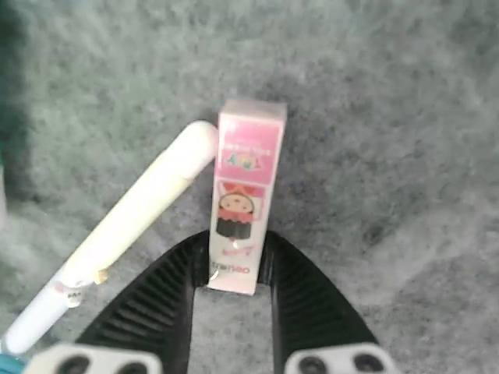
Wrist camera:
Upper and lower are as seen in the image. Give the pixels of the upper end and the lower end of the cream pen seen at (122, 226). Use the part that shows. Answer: (215, 128) and (6, 350)
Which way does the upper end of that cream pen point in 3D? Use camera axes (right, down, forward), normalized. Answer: x=0.68, y=-0.63, z=-0.37
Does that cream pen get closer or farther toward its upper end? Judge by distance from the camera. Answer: closer
